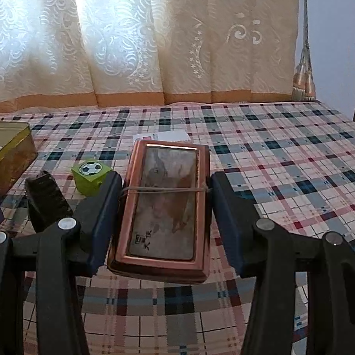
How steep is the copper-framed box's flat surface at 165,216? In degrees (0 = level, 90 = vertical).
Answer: 21 degrees
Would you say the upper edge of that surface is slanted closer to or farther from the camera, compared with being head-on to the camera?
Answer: farther from the camera
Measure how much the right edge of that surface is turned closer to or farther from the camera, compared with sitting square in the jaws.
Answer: farther from the camera by 1 degree
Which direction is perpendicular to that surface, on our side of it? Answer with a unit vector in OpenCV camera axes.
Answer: (0.07, -0.53, -0.84)
